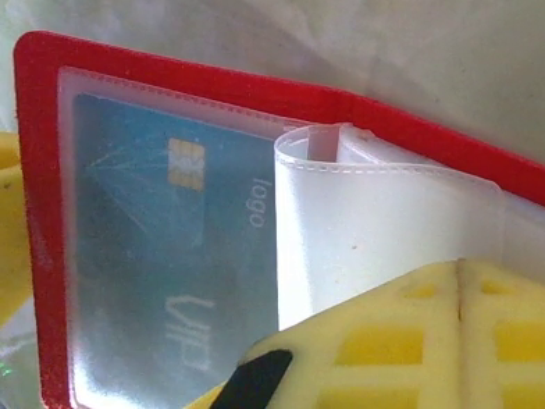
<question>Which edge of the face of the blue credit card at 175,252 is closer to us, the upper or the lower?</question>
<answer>upper</answer>
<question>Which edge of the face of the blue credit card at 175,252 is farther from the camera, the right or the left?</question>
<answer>left</answer>
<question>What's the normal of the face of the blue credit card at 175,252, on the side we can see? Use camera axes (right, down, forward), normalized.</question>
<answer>x=-0.47, y=0.43, z=-0.77</answer>
